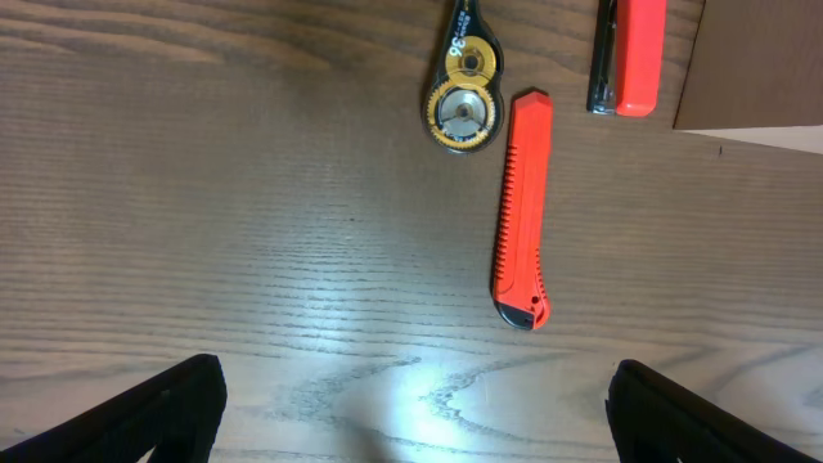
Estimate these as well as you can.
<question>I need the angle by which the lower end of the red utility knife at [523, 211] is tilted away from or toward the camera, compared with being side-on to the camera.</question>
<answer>away by 6°</answer>
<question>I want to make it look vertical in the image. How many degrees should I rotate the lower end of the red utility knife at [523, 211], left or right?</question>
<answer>turn it right by 4°</answer>
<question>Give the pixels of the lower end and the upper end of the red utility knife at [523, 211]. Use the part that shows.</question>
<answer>[514, 327] and [531, 92]</answer>
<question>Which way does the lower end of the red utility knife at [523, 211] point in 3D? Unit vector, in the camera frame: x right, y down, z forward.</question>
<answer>[-0.03, 0.99, 0.15]</answer>
